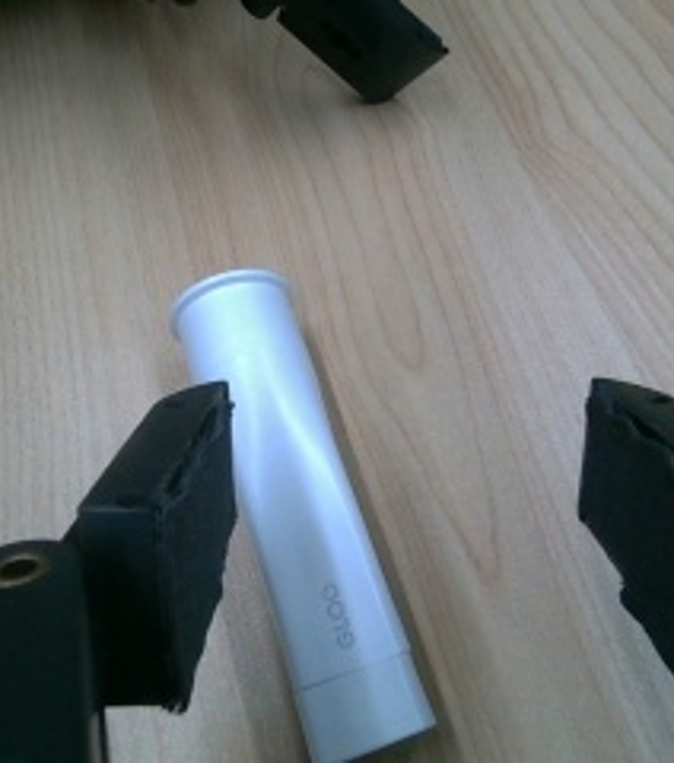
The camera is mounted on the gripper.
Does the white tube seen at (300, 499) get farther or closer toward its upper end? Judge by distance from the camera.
Farther
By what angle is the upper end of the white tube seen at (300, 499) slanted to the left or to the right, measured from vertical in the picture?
17 degrees left
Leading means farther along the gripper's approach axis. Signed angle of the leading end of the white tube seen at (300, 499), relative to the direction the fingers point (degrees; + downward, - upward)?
-47
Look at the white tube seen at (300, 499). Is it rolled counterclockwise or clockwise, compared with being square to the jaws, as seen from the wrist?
CCW
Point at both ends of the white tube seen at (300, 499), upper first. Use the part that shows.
(232, 271) and (374, 748)
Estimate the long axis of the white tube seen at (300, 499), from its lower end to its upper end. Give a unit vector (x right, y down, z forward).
x=-0.30, y=-0.87, z=0.40
